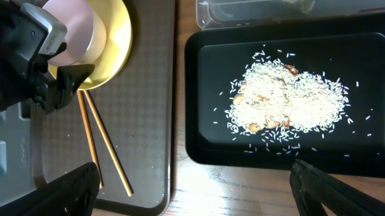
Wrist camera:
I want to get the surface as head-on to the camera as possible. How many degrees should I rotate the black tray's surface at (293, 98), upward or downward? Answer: Turn it 1° up.
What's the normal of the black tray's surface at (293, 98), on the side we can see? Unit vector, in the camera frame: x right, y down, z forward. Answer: [-0.25, 0.05, -0.97]
